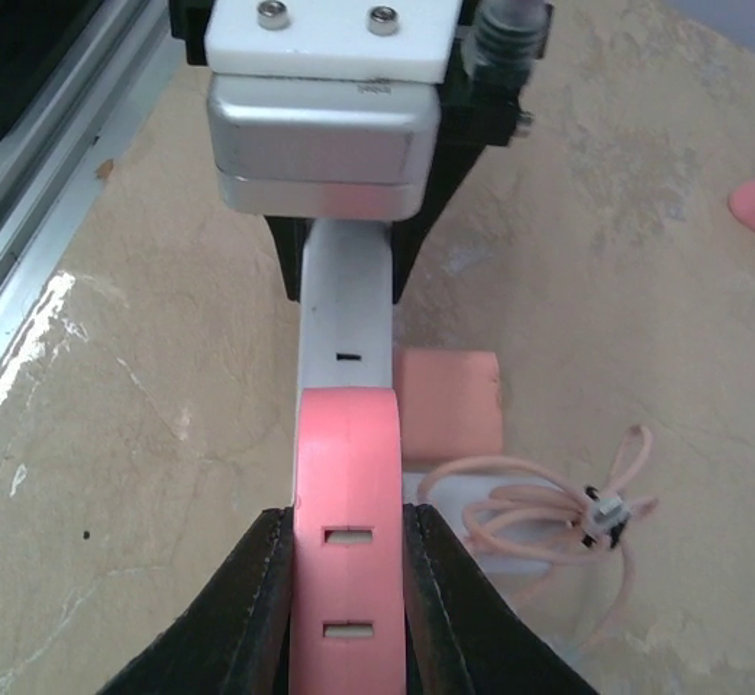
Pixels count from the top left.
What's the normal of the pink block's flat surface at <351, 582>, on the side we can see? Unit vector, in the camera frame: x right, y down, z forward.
[0.09, -0.25, -0.96]
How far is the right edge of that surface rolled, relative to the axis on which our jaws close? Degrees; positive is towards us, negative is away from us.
-3
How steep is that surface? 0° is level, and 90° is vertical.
15 degrees
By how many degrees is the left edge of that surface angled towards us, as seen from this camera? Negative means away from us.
3
